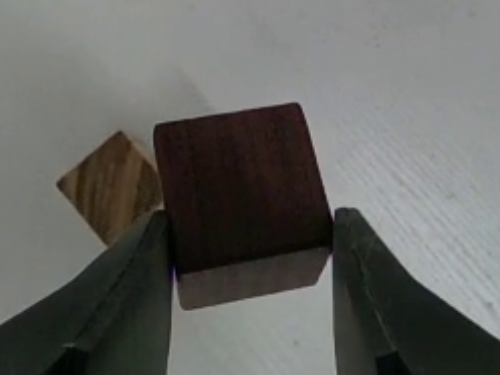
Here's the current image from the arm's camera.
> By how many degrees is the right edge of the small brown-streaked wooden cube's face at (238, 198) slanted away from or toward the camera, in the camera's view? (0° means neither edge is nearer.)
Away from the camera by 3 degrees
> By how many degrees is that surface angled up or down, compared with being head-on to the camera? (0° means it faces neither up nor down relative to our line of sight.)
Up by 17 degrees
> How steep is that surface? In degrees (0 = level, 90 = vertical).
17 degrees
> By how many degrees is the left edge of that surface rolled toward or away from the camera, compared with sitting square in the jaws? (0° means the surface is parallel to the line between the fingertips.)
Toward the camera by 7 degrees
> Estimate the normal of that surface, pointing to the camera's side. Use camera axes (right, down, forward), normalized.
[0.07, -0.30, -0.95]
